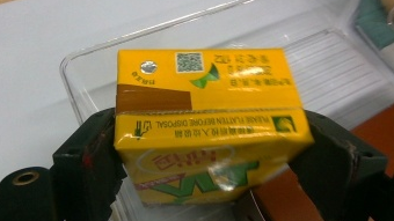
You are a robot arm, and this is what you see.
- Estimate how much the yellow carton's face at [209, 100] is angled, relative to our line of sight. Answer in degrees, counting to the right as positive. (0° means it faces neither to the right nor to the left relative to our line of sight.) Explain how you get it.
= Normal (right, down, forward): (0.07, -0.45, -0.89)
Result: 7
